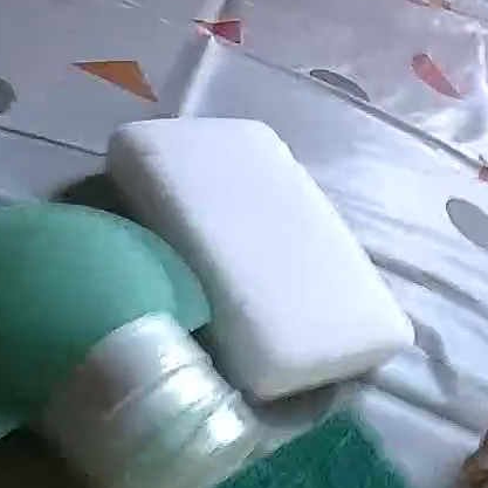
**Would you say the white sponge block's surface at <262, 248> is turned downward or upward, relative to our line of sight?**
Up

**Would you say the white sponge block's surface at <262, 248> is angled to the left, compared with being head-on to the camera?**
Nope

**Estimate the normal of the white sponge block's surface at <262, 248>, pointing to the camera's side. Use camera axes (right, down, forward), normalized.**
x=0.41, y=-0.64, z=-0.65

